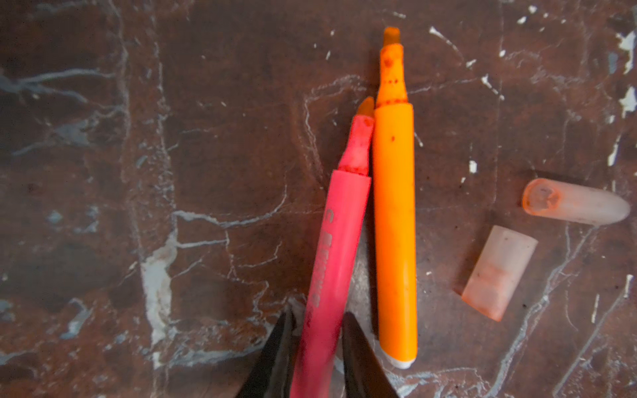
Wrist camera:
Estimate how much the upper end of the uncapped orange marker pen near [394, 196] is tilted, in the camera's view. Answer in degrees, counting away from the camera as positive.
-11
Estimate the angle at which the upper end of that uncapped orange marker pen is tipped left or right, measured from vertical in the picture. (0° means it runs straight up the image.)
Left by 1 degree.
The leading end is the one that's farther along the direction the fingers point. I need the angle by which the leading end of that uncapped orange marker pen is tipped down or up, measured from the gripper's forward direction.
Up by 71 degrees.
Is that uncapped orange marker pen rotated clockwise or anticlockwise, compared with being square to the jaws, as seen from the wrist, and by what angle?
Anticlockwise by 3 degrees.
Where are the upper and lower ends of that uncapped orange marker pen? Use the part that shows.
[392, 26] and [396, 366]
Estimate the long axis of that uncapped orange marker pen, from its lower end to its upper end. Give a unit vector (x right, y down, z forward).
x=-0.05, y=-0.99, z=-0.13
